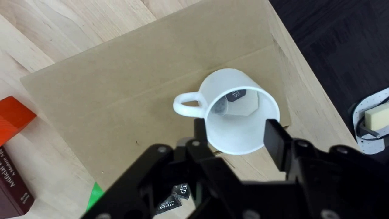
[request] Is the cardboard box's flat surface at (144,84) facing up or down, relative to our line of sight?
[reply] Down.
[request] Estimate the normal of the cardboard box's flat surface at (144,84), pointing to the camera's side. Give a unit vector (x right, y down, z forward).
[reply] x=0.08, y=0.39, z=-0.92
